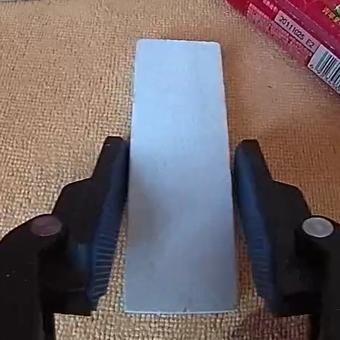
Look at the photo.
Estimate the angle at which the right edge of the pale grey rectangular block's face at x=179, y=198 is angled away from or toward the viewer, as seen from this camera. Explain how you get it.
Normal (right, down, forward): x=0.06, y=-0.30, z=-0.95
Result: away by 5 degrees
